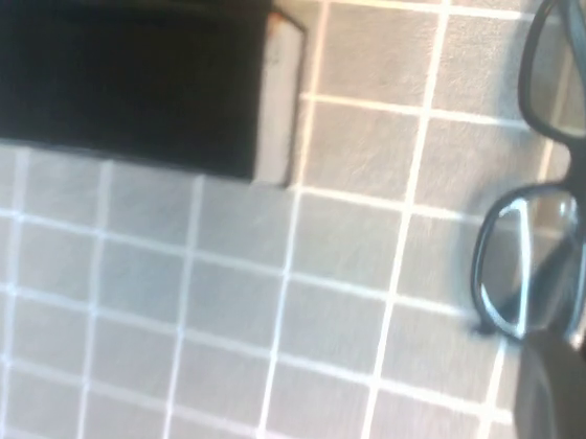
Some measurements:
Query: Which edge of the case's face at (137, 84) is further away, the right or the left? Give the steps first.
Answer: Normal (right, down, forward): [-0.40, 0.10, -0.91]
Result: the left edge
